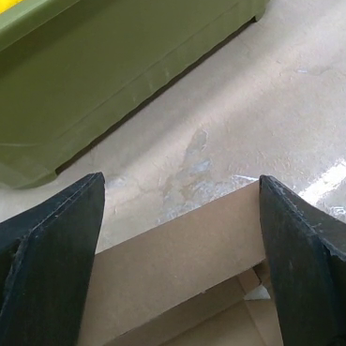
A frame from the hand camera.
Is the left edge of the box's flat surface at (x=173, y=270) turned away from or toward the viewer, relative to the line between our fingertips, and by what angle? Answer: Toward by 1 degree
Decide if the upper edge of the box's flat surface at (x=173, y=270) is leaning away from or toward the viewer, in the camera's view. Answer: Away
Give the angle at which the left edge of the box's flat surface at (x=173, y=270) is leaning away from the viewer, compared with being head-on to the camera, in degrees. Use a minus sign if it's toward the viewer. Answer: 2
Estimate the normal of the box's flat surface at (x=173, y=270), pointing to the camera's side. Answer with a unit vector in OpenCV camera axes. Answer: (-0.03, -0.45, -0.89)
